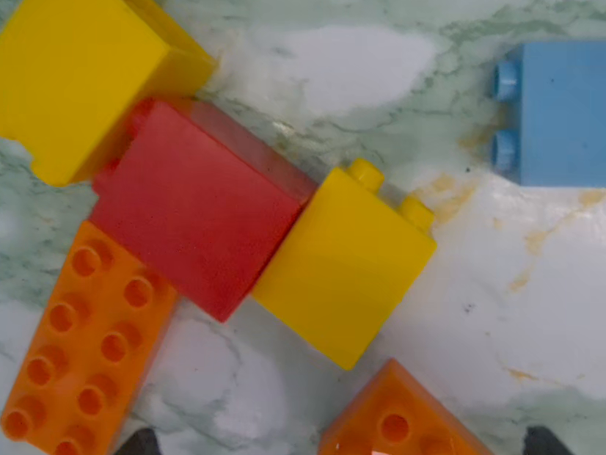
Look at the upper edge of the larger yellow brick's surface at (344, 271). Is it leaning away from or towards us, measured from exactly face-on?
Towards us
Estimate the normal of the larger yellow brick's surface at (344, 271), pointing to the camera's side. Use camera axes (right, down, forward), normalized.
[-0.13, 0.22, -0.97]
